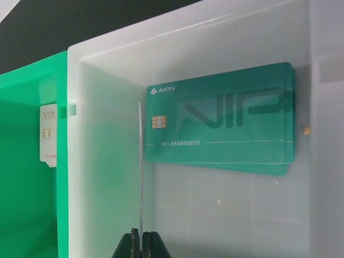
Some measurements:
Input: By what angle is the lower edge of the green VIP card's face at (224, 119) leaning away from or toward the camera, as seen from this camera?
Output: 6° toward
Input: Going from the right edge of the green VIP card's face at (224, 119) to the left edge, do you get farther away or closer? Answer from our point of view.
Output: farther away
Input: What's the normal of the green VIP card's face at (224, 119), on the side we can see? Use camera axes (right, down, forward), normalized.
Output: x=-0.43, y=-0.07, z=-0.90
